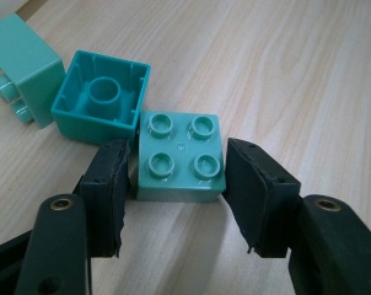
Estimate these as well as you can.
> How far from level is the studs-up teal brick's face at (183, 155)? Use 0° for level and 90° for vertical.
3°.
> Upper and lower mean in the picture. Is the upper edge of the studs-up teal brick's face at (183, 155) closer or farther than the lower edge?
Farther.
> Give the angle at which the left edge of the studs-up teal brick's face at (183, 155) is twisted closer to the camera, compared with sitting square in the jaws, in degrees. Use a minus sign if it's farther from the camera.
9
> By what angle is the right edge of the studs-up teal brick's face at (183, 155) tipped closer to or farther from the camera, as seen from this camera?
Farther from the camera by 15°.
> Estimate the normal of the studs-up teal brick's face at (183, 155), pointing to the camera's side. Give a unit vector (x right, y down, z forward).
[0.25, -0.40, -0.88]
